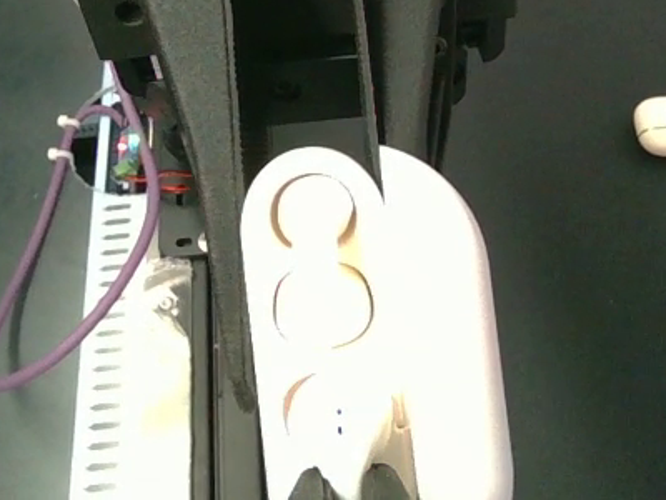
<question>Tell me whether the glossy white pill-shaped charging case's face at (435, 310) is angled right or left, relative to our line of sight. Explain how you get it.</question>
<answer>Normal (right, down, forward): (-0.30, -0.12, -0.95)
Result: left</answer>
